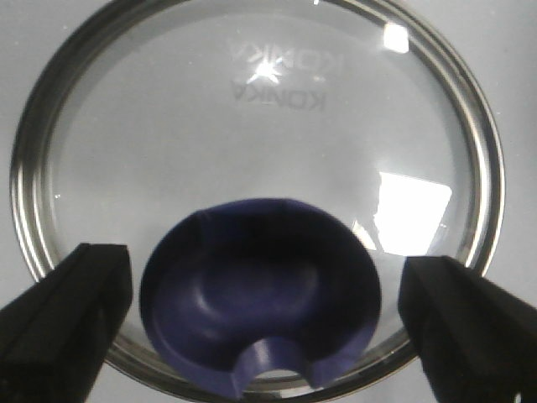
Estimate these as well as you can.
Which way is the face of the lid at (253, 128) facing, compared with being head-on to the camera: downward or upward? downward
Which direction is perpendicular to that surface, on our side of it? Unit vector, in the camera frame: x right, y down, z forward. [0.01, 0.36, -0.93]
